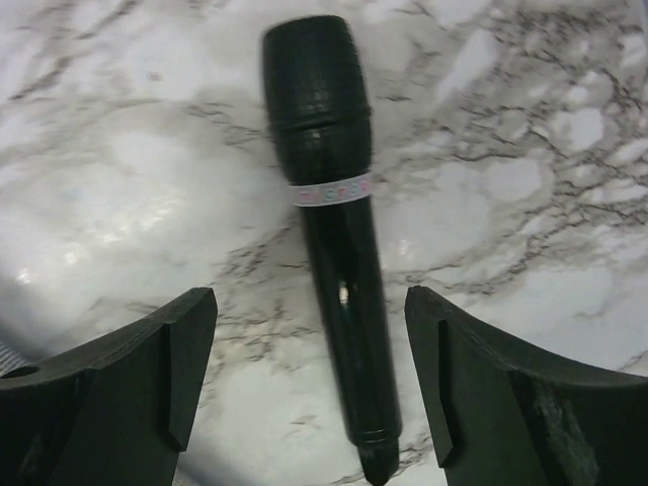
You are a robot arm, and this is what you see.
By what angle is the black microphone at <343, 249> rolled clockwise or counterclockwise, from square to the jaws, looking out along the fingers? 11° counterclockwise.
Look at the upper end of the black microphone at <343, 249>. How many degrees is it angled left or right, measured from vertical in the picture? 10° left.
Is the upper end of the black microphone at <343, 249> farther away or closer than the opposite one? Closer.
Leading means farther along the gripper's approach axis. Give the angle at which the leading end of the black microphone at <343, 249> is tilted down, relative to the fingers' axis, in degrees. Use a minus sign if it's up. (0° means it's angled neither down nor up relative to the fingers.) -57
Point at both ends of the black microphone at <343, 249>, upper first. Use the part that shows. <301, 18> and <384, 484>
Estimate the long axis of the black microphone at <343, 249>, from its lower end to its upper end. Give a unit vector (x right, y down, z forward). (-0.18, -0.94, -0.28)
